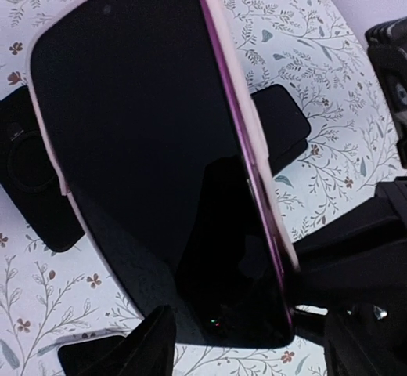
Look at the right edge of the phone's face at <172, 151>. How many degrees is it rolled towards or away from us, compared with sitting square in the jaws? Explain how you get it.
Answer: Normal (right, down, forward): x=-0.26, y=0.43, z=-0.86
Line between the fingertips: x=0.98, y=0.00, z=-0.17
Result: 6 degrees towards
